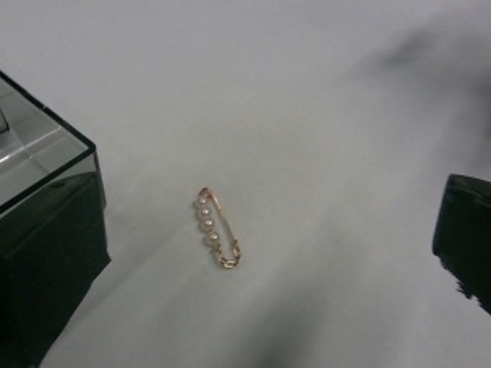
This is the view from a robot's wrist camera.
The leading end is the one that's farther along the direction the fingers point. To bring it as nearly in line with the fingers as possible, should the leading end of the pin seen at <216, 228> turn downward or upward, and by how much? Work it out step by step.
Ends: upper <199, 190>; lower <233, 267>
Axis, lower to upper (right, down, forward): [-0.40, -0.78, 0.48]
Fingers: [-0.02, -0.33, 0.94]
Result: turn it downward by 39 degrees
